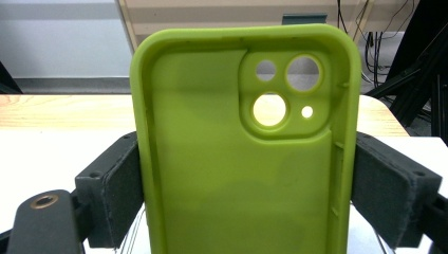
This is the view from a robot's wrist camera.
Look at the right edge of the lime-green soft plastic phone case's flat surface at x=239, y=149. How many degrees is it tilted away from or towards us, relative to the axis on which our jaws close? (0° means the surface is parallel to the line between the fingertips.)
1 degree towards.
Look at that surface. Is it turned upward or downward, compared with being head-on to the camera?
Down.
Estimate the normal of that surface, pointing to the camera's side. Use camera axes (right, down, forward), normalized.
(-0.01, 0.15, -0.99)
